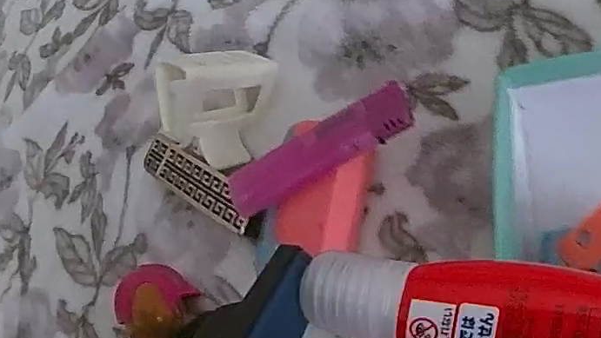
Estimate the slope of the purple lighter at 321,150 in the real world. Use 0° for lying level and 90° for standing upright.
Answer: 2 deg.
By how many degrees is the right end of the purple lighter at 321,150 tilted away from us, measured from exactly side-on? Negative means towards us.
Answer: -21
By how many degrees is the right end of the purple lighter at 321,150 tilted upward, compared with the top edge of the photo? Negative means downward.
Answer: 30
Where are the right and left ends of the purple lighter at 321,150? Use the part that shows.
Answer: 410,99 and 232,201
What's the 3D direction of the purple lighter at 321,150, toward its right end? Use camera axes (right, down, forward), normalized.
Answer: x=0.80, y=-0.45, z=-0.40
